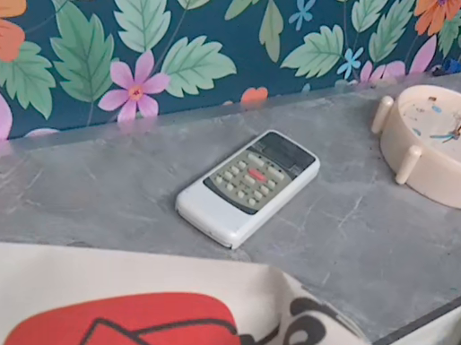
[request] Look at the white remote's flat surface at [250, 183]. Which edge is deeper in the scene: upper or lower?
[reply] the upper edge
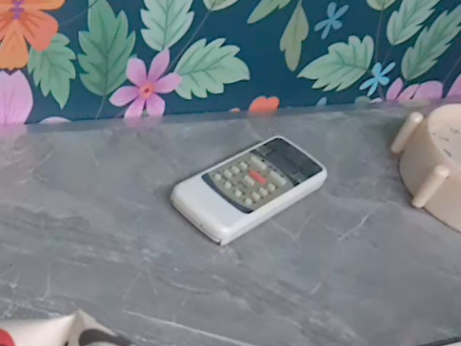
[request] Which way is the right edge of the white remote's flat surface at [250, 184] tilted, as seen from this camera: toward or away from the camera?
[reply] away from the camera
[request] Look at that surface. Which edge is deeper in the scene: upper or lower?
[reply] the upper edge
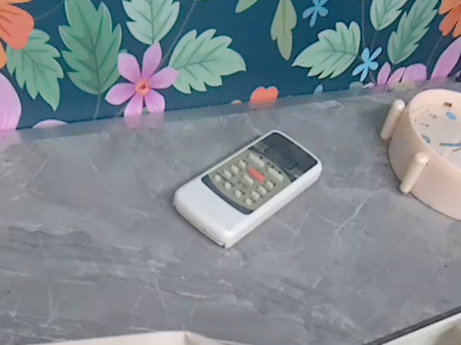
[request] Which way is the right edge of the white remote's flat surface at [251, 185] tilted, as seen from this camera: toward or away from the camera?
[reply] away from the camera
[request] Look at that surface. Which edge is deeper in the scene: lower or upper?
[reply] the upper edge
